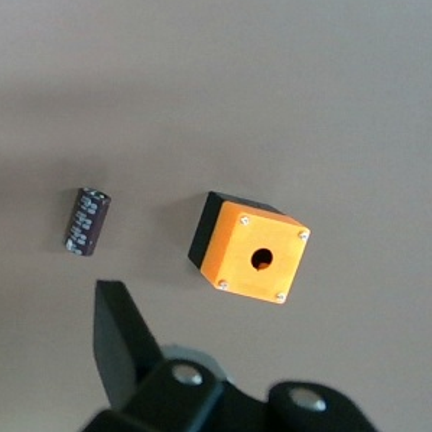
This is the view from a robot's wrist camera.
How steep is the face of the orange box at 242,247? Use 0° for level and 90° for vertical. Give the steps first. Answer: Normal (right, down, forward): (0.41, 0.32, -0.85)
Up: (0.40, 0.35, -0.85)
Result: 1 deg
